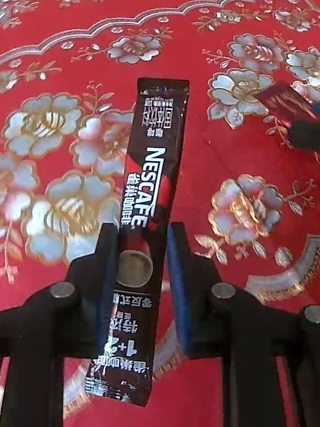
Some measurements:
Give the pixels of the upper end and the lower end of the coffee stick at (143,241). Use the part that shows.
(162,76) and (122,403)
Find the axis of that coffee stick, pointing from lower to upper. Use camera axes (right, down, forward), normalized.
x=0.10, y=-0.95, z=0.30
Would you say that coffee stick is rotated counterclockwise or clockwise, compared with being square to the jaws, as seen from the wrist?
CW
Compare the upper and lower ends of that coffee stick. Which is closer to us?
Lower
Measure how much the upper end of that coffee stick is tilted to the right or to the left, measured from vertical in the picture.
7° right
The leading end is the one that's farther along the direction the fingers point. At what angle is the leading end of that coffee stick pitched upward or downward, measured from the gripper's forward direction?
47° up
